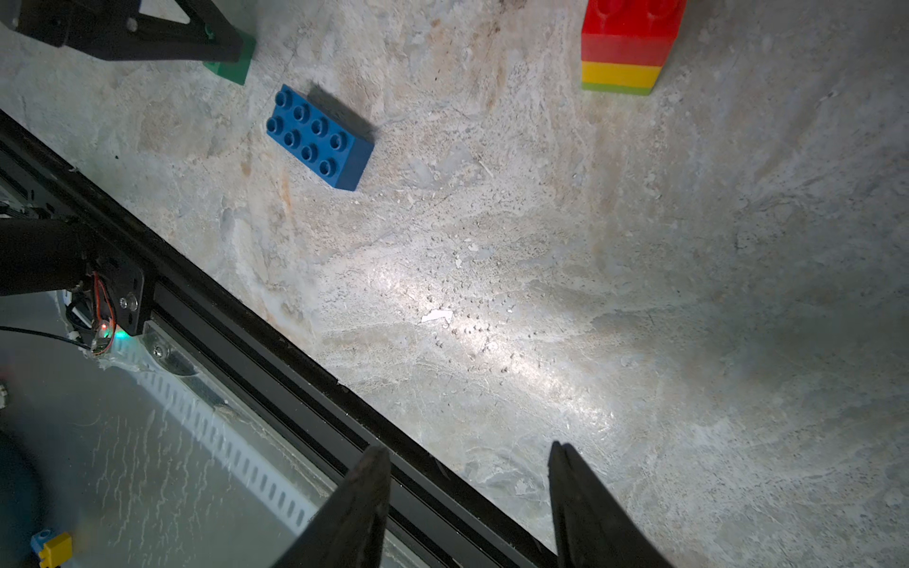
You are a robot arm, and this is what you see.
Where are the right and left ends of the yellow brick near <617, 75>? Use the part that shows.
<657, 79> and <579, 71>

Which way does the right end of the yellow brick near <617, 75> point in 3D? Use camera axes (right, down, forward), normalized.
[0.93, 0.26, -0.27]

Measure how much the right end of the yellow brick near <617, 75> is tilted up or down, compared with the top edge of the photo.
6 degrees down

